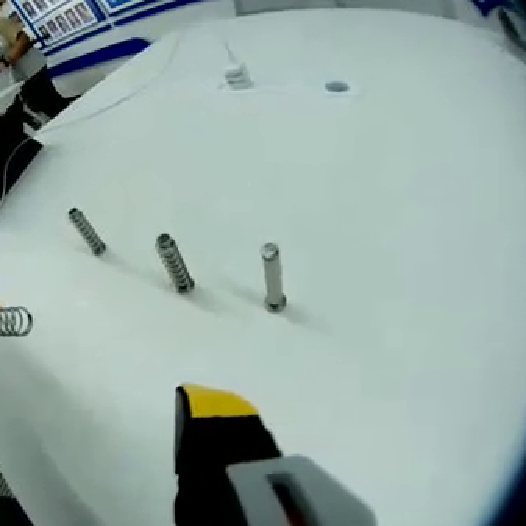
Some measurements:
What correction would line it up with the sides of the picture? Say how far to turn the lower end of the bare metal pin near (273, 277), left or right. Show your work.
Ends: lower (275, 311); upper (268, 243)
Result: turn it left by 6°
